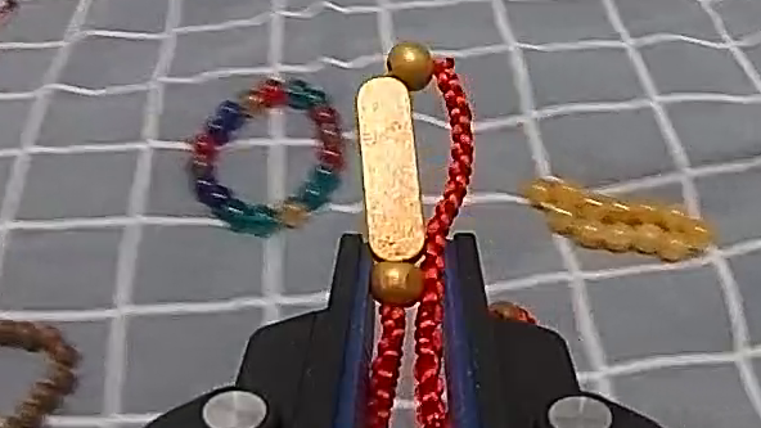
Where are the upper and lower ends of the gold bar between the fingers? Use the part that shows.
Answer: (377, 76) and (402, 260)
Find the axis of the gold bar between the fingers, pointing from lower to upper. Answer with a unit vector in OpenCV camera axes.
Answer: [-0.12, -0.92, 0.38]
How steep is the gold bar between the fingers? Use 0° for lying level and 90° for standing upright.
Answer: 16 degrees
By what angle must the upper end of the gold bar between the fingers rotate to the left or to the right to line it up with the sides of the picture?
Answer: Turn it 8 degrees right
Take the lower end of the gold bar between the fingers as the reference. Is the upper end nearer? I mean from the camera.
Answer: No
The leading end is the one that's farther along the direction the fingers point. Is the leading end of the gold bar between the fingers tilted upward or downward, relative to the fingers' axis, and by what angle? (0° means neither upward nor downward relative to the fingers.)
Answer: 43 degrees up
